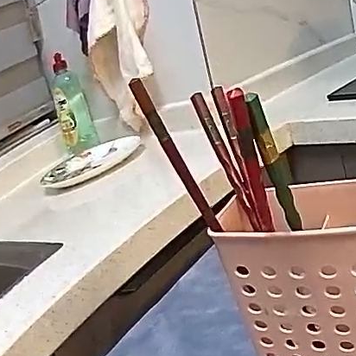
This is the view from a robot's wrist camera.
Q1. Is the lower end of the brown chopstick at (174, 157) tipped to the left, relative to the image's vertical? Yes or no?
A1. no

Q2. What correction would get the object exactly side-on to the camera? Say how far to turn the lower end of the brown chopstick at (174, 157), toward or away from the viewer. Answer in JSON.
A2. {"turn": "toward", "degrees": 12}

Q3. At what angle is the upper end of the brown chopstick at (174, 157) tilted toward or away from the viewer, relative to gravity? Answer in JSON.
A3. {"direction": "away", "degrees": 3}

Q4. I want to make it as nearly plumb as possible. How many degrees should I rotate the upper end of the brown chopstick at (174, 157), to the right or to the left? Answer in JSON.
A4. {"turn": "right", "degrees": 12}

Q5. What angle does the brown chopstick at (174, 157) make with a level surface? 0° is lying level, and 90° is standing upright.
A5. 78°

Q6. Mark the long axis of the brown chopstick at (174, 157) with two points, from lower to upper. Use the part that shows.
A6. (219, 233) and (133, 79)

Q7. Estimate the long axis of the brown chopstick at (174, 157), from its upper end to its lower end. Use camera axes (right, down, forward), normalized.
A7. [0.51, 0.83, 0.24]

